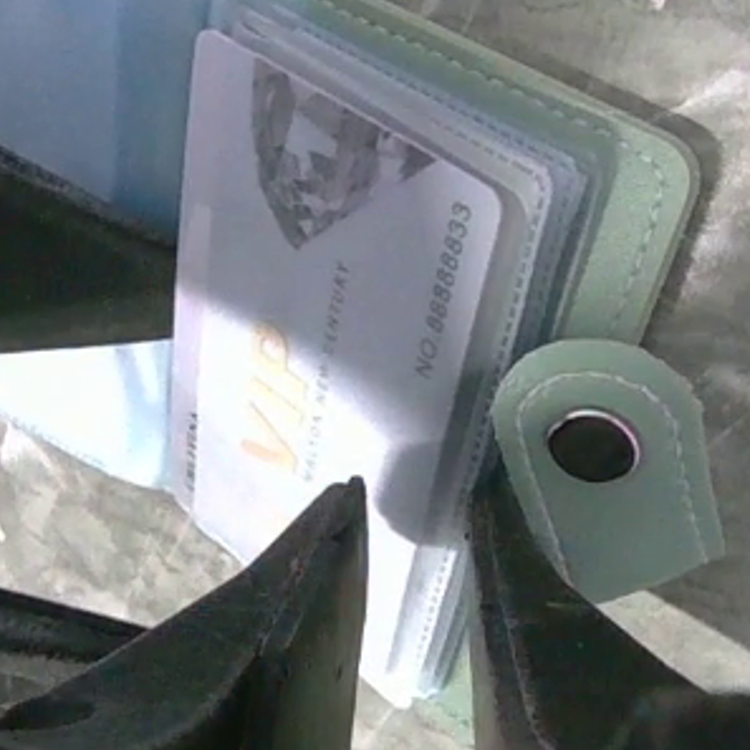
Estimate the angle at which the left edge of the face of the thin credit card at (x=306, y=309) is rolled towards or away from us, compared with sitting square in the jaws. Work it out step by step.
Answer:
Normal (right, down, forward): (-0.62, 0.38, -0.69)
Line between the fingertips: (1.00, 0.00, -0.08)
Result: Away by 34°.
